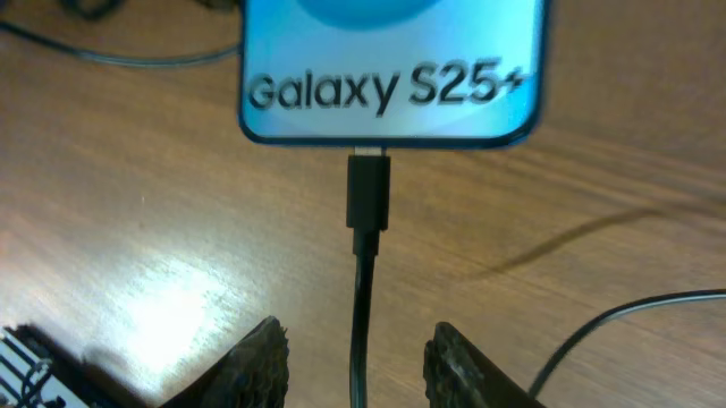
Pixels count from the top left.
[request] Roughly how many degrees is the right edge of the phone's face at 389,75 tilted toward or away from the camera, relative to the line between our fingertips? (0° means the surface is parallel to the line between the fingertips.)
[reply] 20° toward
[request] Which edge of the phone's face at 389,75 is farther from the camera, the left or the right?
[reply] left
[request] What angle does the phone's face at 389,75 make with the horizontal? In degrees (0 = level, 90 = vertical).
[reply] 11°
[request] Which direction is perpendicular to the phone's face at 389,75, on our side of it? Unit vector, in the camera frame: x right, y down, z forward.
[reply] (-0.34, 0.04, -0.94)
